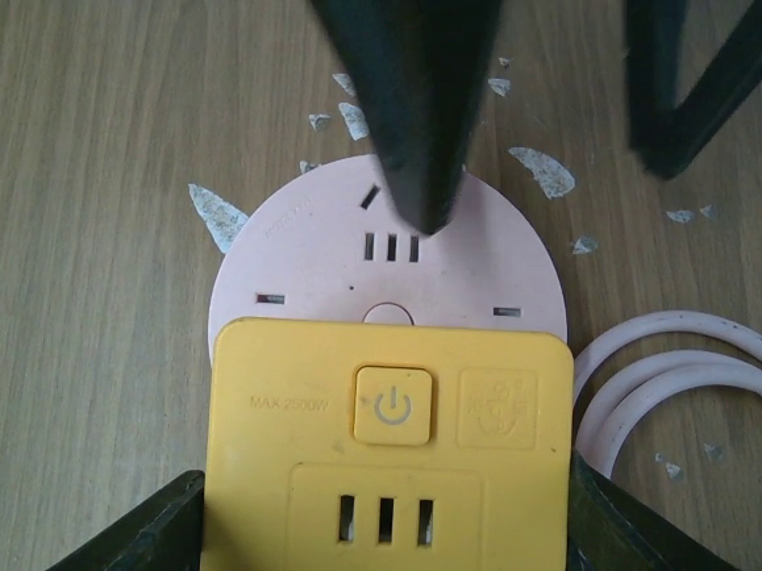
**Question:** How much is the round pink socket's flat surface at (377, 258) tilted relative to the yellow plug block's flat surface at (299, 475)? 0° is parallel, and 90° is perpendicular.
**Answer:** 6 deg.

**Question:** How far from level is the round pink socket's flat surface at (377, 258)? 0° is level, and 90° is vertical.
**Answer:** 4 deg.

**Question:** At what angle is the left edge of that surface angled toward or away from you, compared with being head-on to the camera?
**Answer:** Toward by 2 deg.

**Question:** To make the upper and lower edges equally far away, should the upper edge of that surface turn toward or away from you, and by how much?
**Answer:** Turn it toward me by 16 deg.

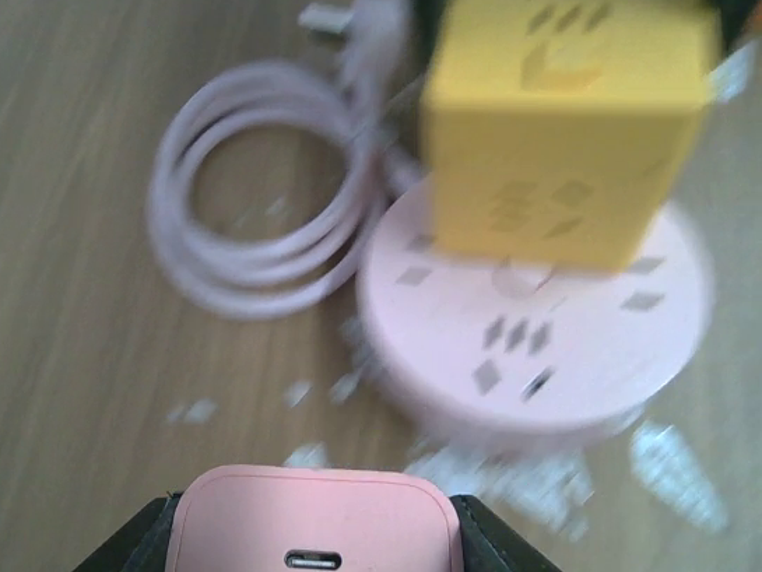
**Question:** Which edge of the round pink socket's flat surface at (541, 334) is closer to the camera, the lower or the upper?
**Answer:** Lower.

